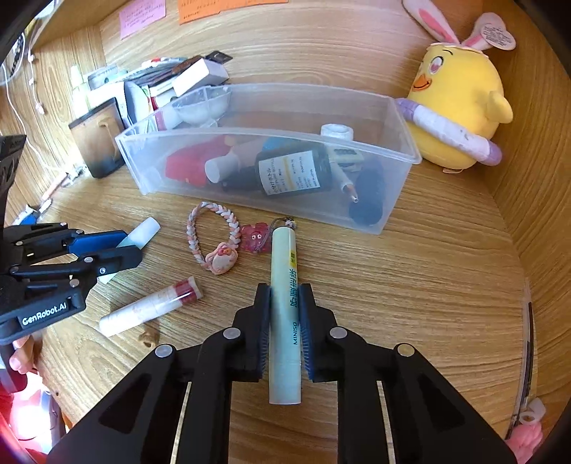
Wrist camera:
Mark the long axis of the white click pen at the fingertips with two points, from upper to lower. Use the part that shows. x=281, y=227 and x=286, y=404
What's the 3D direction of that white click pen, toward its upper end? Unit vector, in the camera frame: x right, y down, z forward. x=-0.04, y=-0.77, z=0.63
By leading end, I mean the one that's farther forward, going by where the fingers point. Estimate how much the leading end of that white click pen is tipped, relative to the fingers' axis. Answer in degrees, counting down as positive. -37
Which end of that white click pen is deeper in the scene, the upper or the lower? upper
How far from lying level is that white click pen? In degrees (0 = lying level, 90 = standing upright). 2°
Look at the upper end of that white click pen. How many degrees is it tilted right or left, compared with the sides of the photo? left by 2°
